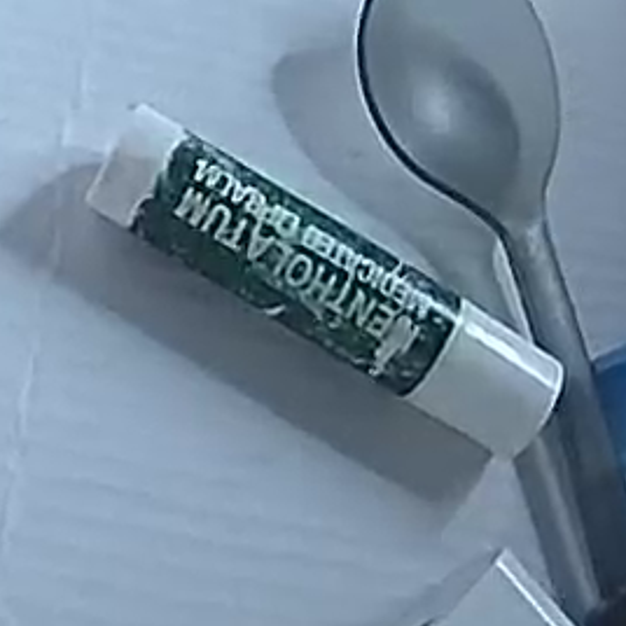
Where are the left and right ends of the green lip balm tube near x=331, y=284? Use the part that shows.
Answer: x=109, y=148 and x=549, y=423
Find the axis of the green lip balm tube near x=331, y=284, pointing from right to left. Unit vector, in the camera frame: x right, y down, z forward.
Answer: [-0.84, -0.51, -0.17]
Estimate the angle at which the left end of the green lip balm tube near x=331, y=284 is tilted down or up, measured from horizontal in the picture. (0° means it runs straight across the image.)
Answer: up by 32 degrees
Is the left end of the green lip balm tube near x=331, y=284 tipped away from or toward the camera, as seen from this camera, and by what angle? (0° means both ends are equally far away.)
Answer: toward by 10 degrees
